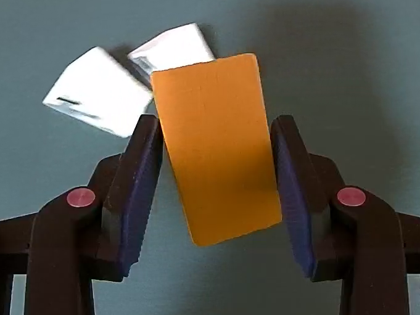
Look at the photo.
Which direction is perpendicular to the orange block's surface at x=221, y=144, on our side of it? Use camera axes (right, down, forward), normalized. [0.17, 0.38, -0.91]
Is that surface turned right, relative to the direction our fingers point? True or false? True.
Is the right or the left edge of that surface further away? Right.
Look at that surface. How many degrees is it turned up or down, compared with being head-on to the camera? 21° down.
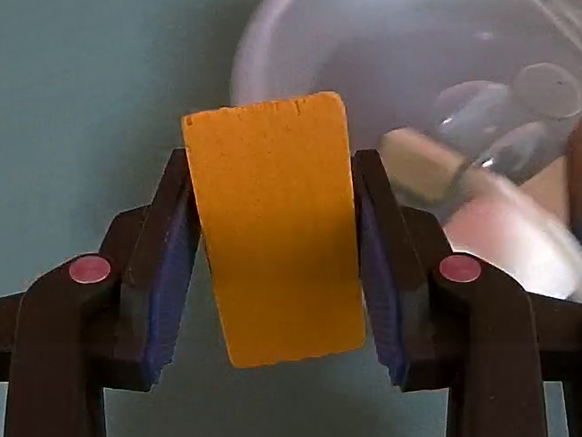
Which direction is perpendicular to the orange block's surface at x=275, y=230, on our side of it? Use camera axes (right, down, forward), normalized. [0.07, 0.44, -0.89]
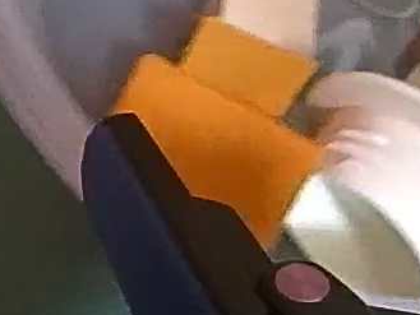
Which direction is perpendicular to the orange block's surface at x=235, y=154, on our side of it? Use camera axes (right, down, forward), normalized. [-0.40, -0.25, -0.88]
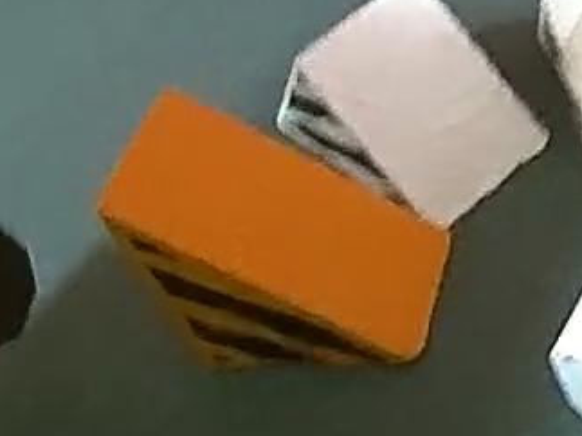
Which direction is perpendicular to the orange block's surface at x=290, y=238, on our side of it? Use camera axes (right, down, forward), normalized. [0.32, -0.47, -0.82]
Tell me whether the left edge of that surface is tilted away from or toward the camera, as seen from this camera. Toward.
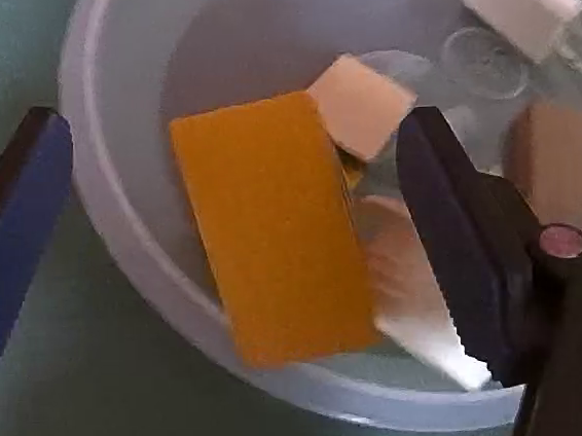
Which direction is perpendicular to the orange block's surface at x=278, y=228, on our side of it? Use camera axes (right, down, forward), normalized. [0.00, -0.27, -0.96]
